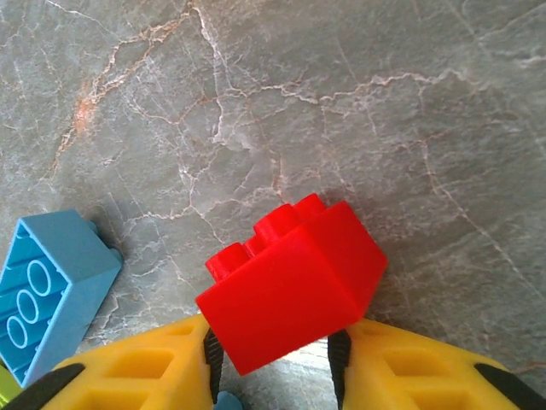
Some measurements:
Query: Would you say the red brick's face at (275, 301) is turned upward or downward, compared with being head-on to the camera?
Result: Down.
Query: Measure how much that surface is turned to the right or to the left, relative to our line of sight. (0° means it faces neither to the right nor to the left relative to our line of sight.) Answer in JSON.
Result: {"direction": "left", "degrees": 23}
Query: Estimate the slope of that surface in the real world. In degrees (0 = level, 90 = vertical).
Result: 6°.
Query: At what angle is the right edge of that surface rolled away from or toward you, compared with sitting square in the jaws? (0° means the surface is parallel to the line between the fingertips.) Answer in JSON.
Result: {"direction": "toward", "degrees": 20}
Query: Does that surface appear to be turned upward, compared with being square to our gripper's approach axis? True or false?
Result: True.
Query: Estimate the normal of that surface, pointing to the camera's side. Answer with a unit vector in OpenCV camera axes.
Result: x=-0.36, y=0.20, z=-0.91
